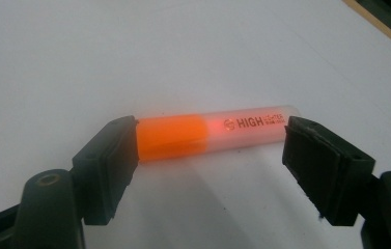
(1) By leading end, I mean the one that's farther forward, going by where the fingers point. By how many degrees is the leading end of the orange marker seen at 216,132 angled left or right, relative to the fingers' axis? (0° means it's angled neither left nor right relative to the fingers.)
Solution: 68 degrees right
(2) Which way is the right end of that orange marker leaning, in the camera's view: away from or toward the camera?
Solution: Away
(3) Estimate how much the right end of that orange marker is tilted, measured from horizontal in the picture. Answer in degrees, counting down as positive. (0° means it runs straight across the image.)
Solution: -8
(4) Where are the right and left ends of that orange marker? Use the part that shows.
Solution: 300,120 and 137,142
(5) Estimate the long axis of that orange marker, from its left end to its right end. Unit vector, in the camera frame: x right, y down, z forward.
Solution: [0.92, -0.11, 0.37]
